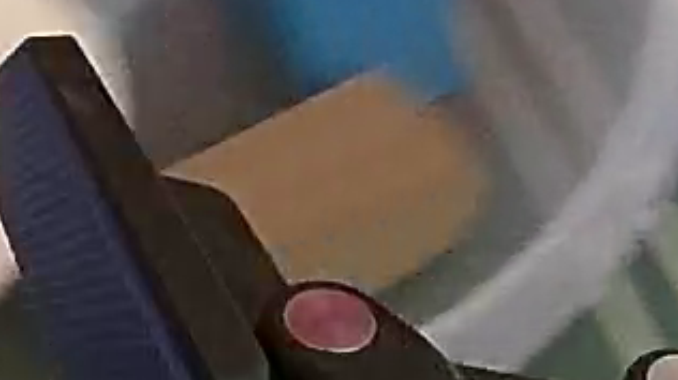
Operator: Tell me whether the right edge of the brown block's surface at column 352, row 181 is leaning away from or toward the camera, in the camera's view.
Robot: away from the camera
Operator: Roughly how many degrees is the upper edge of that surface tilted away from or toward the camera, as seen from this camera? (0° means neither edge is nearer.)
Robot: 27 deg away from the camera
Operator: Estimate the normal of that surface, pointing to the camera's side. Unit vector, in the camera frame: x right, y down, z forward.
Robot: [0.25, -0.43, -0.87]
